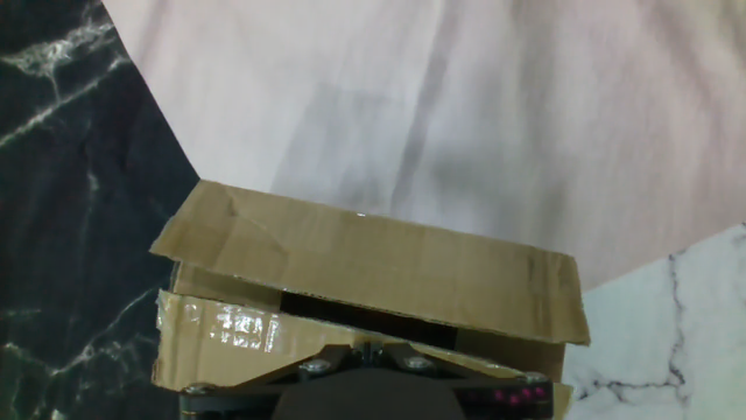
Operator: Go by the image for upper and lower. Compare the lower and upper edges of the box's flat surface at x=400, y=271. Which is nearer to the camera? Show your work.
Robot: Normal (right, down, forward): x=0.07, y=-0.63, z=-0.77
Result: The lower edge
